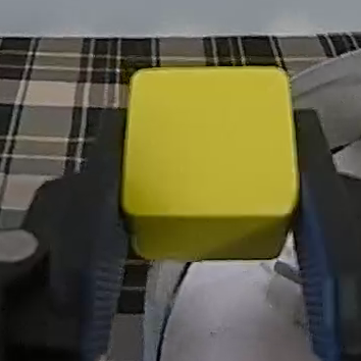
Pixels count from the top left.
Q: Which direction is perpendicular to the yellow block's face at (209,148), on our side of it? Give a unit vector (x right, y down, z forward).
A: [-0.08, -0.41, -0.91]
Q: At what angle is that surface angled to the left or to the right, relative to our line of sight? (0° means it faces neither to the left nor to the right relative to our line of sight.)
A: To the left by 3°.
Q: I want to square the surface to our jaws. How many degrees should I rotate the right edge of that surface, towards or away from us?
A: Turn it away from us by 3°.
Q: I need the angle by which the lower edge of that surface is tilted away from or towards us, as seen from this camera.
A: Towards us by 27°.
